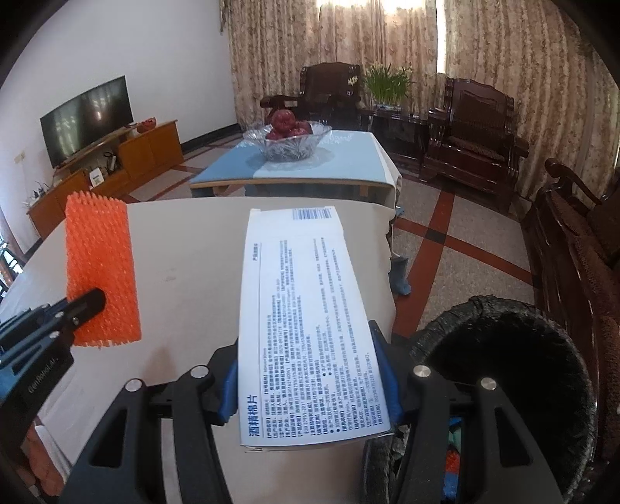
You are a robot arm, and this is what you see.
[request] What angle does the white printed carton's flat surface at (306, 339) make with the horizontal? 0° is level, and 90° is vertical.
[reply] 7 degrees
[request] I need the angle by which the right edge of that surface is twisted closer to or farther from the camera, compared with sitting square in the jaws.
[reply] 1 degree closer to the camera
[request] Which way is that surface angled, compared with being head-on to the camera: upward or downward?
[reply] upward
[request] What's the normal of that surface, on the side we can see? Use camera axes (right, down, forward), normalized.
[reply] x=-0.01, y=-0.68, z=-0.73
